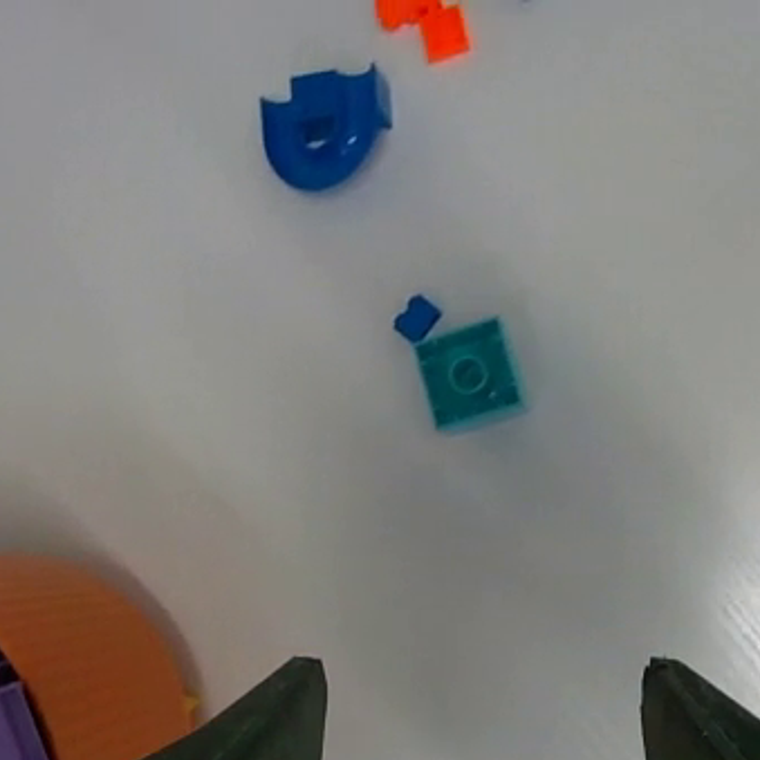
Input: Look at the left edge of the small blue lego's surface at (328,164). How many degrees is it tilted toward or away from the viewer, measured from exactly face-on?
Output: Away by 31°
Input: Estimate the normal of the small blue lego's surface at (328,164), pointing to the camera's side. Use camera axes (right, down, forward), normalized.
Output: x=-0.46, y=-0.03, z=-0.89
